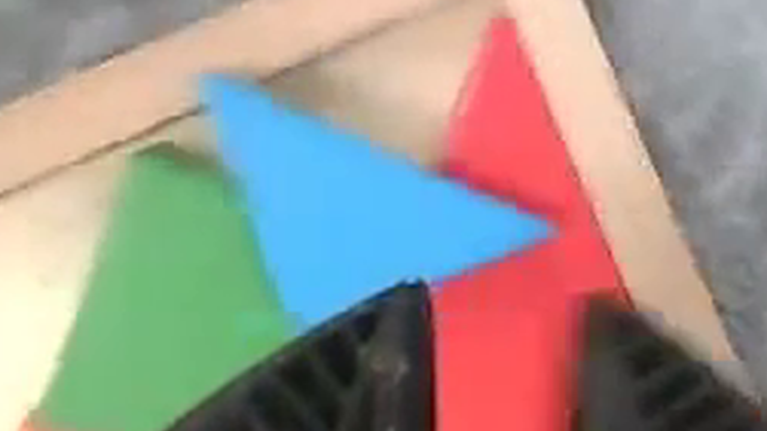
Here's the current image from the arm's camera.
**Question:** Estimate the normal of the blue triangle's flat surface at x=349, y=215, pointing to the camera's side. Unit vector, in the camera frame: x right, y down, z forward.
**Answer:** x=-0.01, y=0.12, z=-0.99

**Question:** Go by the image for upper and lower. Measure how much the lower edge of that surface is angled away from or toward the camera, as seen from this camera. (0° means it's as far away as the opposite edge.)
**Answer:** away from the camera by 7 degrees

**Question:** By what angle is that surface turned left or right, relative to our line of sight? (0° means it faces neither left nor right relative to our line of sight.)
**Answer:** left by 2 degrees

